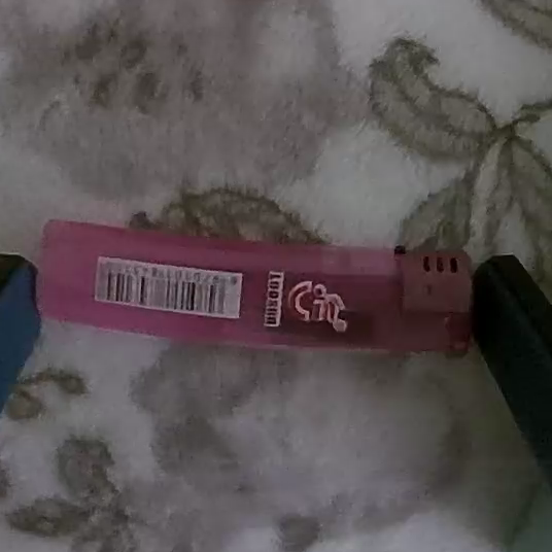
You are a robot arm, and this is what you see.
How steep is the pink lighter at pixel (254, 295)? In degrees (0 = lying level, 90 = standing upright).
0 degrees.
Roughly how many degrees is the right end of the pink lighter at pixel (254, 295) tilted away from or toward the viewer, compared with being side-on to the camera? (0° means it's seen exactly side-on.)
Toward the viewer by 2 degrees.
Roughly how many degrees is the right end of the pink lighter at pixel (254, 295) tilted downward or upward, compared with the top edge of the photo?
Downward by 6 degrees.
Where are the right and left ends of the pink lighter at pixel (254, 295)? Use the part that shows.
(472, 308) and (38, 266)
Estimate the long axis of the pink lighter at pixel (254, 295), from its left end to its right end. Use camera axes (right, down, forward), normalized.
(1.00, 0.09, -0.01)
